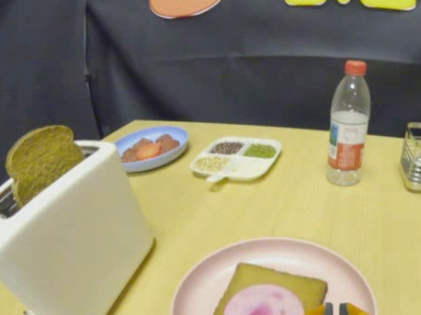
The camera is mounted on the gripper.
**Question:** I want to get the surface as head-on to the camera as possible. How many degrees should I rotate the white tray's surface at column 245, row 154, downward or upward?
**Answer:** Turn it down by 63°

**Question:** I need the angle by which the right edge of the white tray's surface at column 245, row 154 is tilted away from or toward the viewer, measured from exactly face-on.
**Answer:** Toward by 6°

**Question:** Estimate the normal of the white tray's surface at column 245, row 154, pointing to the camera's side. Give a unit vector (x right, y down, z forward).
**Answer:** (-0.11, -0.88, -0.46)

